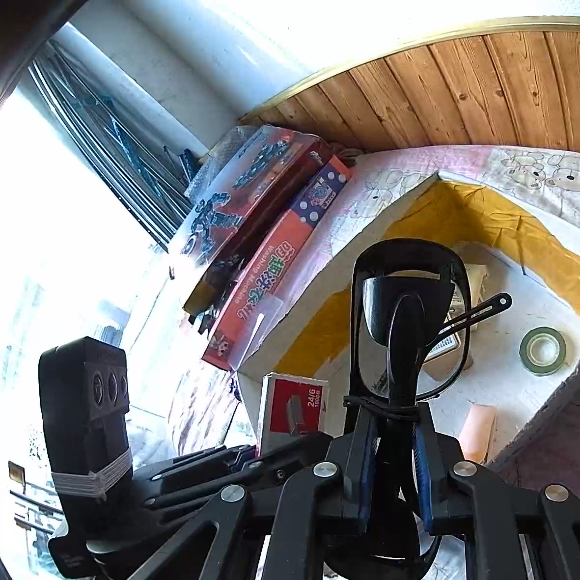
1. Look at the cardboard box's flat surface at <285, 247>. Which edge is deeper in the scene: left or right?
The right edge.
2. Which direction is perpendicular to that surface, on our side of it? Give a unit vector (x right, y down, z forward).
[0.42, 0.09, -0.90]
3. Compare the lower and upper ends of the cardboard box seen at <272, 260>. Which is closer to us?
The lower end.
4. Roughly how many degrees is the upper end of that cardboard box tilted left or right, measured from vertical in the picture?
32 degrees right.
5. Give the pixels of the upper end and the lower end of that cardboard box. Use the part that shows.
<343, 162> and <215, 366>
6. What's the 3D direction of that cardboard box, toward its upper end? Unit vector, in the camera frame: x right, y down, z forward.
[0.50, -0.85, 0.17]
